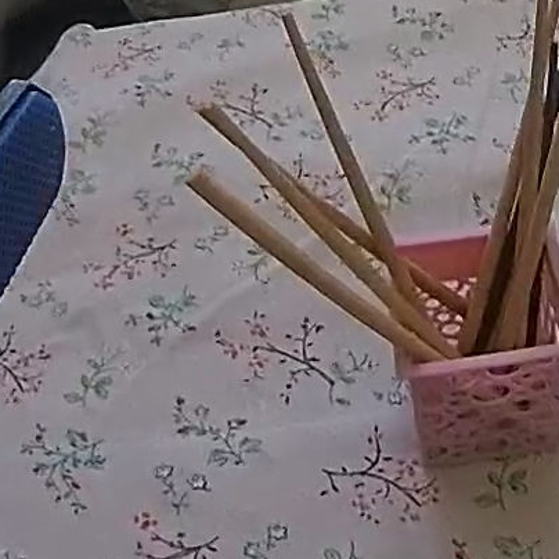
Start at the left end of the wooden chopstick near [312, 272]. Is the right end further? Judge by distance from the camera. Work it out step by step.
Ends: right [438, 363]; left [190, 174]
Axis, left to right (right, down, forward): (0.66, 0.51, 0.56)
Result: Yes.
